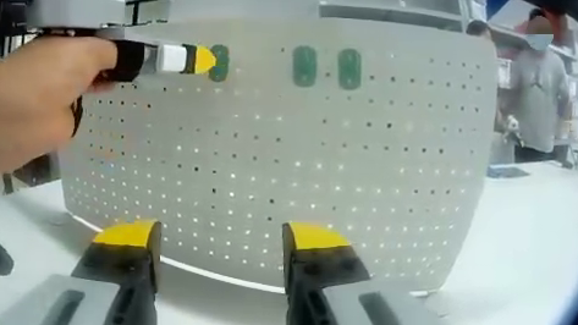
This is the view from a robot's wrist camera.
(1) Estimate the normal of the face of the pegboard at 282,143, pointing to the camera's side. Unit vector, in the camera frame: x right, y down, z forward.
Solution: [-0.11, 0.27, -0.96]
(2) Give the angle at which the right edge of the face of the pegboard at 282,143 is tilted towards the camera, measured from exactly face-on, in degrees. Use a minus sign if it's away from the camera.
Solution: 8
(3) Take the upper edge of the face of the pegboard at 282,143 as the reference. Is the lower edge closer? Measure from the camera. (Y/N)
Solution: N
